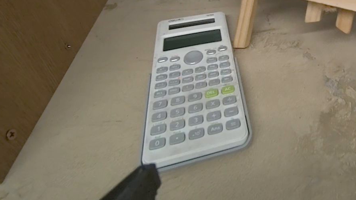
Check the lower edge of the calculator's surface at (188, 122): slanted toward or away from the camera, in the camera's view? toward
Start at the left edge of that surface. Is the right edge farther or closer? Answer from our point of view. closer
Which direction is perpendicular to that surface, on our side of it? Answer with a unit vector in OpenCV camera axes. [-0.22, -0.63, -0.74]
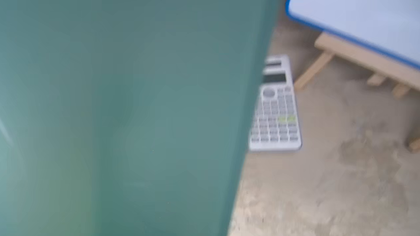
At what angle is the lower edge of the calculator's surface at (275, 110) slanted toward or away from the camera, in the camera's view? 33° toward
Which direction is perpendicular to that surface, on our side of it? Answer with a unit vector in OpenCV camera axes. [0.20, -0.51, -0.84]
